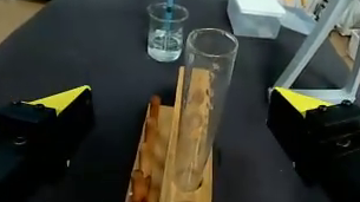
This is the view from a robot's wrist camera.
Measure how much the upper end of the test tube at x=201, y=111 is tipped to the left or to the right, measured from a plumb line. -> Left by 3°
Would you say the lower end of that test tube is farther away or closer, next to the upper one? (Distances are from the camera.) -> Farther away
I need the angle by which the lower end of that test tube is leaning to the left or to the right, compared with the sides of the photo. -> Left by 11°
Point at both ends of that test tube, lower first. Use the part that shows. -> x=184, y=191 and x=215, y=29
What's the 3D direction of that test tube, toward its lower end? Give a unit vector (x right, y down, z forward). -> [-0.07, 0.69, 0.72]
